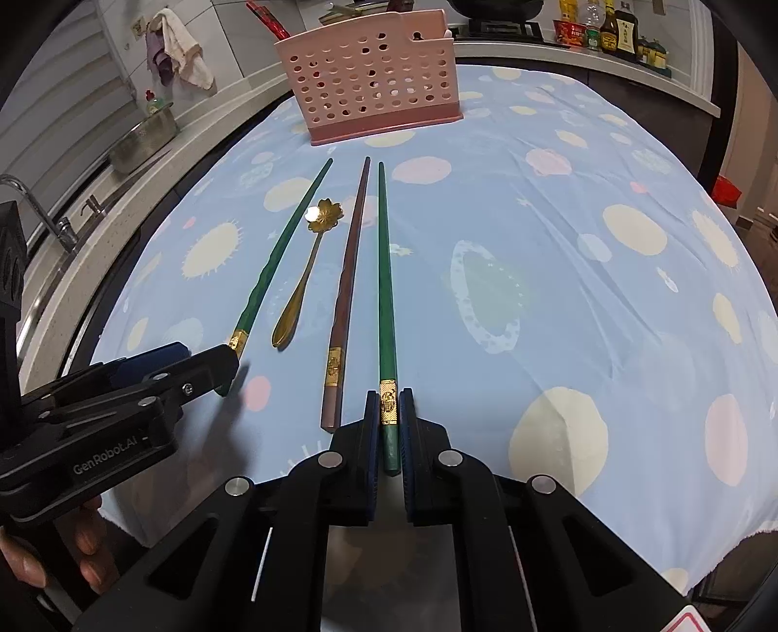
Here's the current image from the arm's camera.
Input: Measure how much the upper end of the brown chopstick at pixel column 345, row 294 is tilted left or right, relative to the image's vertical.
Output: 8 degrees right.
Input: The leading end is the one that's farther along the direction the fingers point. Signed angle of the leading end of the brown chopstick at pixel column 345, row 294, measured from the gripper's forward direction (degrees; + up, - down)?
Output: 42
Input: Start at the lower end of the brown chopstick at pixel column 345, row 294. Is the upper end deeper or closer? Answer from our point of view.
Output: Deeper.
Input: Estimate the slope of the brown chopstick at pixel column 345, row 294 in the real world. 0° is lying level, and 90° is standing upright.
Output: 1 degree.
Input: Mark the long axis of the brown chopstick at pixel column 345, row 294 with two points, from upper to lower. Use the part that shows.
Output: column 368, row 158 and column 329, row 432
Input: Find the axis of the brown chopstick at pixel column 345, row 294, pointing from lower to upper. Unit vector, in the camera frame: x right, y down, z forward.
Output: x=0.02, y=-0.82, z=0.57
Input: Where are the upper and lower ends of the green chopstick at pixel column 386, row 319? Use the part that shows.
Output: column 381, row 162 and column 392, row 476
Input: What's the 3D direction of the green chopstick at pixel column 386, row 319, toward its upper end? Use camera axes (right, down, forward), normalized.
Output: x=-0.03, y=-0.81, z=0.58
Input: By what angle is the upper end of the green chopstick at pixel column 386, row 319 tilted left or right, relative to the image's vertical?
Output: 2 degrees left.
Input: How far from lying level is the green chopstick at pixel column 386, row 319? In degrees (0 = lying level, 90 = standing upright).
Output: 1 degree.
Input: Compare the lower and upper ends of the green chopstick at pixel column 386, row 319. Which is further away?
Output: Upper.
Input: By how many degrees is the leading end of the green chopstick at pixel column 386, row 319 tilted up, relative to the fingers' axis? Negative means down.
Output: 41
